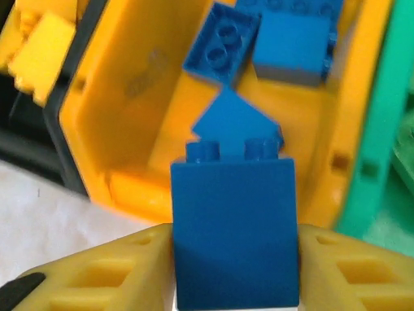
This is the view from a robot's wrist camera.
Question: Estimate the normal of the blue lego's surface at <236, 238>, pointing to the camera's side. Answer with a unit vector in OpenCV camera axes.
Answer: x=-0.13, y=0.12, z=-0.98

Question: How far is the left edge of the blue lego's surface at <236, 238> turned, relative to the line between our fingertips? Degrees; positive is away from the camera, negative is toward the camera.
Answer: 3

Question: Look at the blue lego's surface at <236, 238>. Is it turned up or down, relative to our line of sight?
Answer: down

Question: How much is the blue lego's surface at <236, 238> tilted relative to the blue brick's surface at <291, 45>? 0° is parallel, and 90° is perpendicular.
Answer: 14 degrees

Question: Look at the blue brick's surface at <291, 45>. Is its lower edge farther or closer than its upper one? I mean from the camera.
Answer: closer

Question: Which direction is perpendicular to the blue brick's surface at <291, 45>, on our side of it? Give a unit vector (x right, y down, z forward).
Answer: x=-0.24, y=-0.10, z=-0.96

